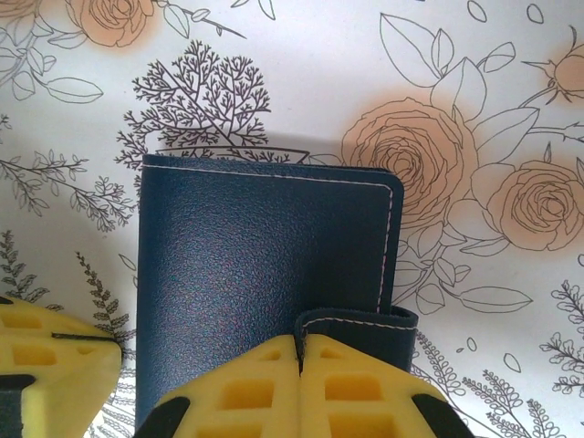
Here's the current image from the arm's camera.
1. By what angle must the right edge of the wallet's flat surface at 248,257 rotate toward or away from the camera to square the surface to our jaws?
turn it 10 degrees away from the camera
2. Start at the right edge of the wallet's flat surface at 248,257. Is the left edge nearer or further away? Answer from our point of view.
further away
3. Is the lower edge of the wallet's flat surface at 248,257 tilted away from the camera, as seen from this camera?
yep
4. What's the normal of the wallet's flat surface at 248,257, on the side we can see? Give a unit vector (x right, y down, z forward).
[-0.18, 0.10, -0.98]
